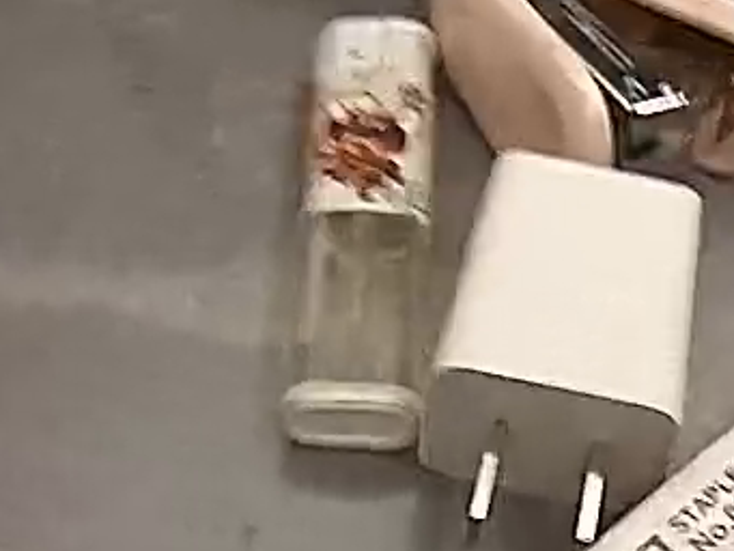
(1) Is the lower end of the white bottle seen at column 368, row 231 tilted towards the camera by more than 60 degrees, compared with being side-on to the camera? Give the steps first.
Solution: Ends: lower column 356, row 448; upper column 383, row 16
Axis, upper to lower (right, down, forward): [-0.05, 0.84, -0.55]
Result: Nope.
